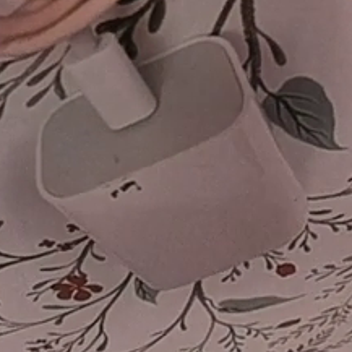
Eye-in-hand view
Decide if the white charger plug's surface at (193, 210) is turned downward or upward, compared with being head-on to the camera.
Downward.

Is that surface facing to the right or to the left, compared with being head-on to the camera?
To the right.

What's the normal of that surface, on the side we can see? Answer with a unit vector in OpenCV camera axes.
x=0.17, y=0.74, z=-0.65

